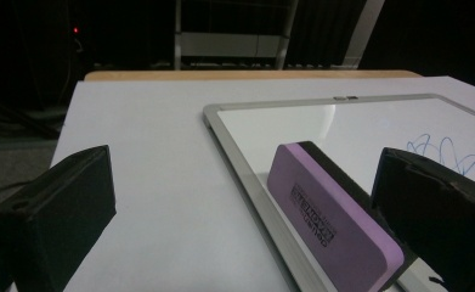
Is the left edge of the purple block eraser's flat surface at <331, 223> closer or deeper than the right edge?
Deeper.
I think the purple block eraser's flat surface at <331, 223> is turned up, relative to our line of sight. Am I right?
No.
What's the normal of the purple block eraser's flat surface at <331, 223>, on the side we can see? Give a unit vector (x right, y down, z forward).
(-0.90, 0.09, -0.43)
